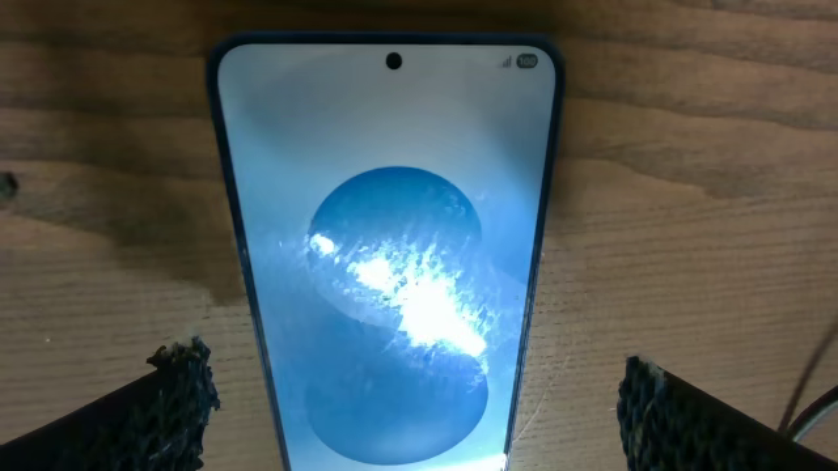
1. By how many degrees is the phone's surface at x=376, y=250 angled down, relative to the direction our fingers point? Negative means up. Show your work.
Normal (right, down, forward): x=0.12, y=0.42, z=-0.90
Fingers: x=0.01, y=-0.44, z=0.90
Result: -1
